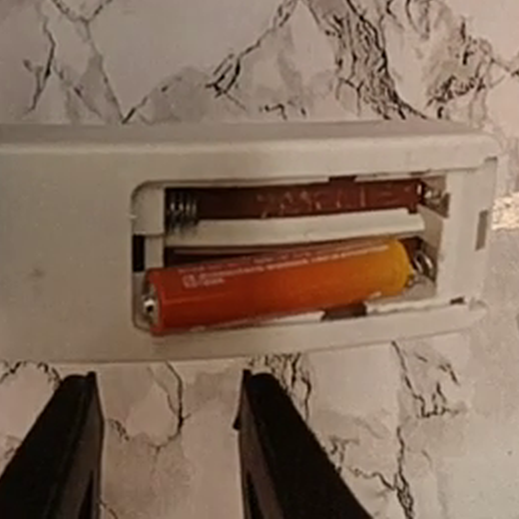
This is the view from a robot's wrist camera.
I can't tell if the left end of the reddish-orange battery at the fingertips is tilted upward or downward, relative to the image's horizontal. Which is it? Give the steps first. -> Ends: left 142,305; right 410,260
Result: Downward
